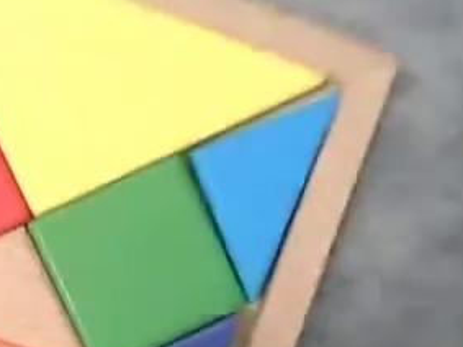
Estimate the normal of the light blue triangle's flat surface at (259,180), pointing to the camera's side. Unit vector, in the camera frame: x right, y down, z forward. [0.16, -0.16, -0.97]
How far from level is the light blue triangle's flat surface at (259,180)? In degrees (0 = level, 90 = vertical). 1°
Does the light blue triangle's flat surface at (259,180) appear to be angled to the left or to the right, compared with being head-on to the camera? to the right
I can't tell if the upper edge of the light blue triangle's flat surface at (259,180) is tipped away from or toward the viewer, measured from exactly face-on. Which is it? away from the viewer
